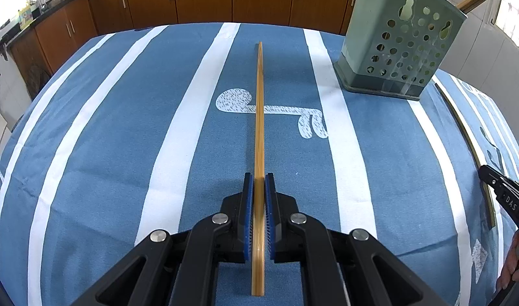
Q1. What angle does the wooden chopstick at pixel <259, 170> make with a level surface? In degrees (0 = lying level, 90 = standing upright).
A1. 1 deg

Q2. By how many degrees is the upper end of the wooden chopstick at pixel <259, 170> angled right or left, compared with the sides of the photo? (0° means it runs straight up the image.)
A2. 0 deg

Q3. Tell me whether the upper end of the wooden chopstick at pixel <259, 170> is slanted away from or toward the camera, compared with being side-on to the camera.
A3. Away from the camera

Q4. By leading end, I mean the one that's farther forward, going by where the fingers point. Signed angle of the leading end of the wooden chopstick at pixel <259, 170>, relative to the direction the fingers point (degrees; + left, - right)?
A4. -1

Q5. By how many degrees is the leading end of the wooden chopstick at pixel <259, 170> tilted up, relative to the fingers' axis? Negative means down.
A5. 34

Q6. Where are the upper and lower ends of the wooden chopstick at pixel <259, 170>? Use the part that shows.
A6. <260, 41> and <258, 296>

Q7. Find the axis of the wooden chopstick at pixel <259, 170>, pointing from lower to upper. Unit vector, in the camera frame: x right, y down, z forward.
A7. [0.00, -0.83, 0.56]

